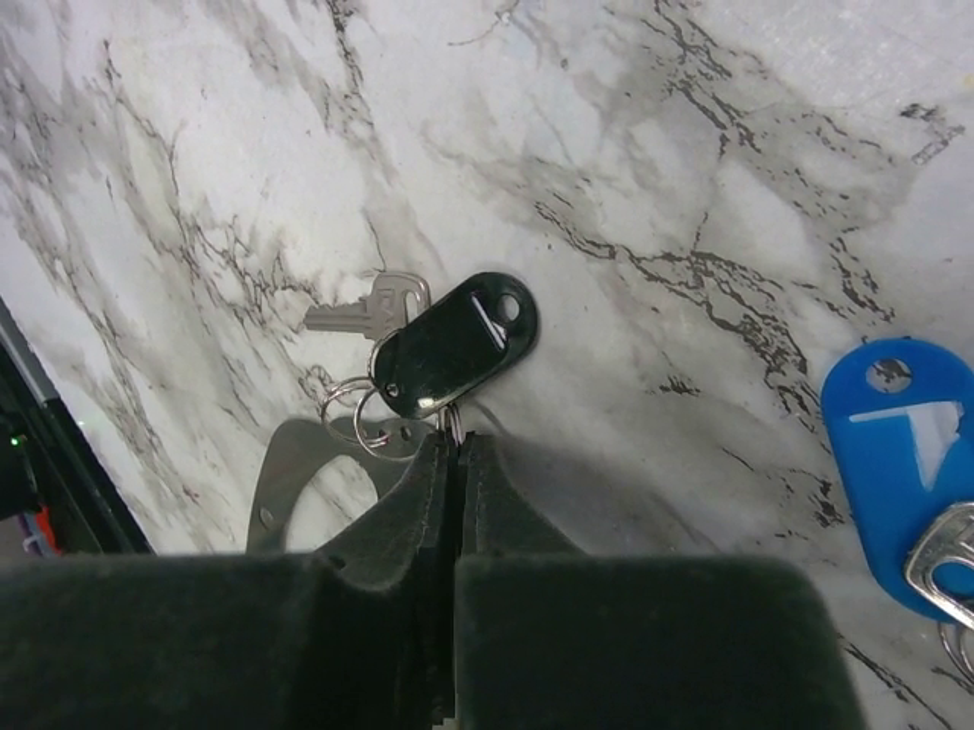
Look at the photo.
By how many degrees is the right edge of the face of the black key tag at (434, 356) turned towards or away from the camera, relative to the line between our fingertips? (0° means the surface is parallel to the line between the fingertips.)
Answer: towards the camera by 32°
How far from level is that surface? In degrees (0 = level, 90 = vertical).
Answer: 5°
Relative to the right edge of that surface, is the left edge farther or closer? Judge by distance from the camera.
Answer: farther
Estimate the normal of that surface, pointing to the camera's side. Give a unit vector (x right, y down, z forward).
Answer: (-0.54, 0.19, -0.82)
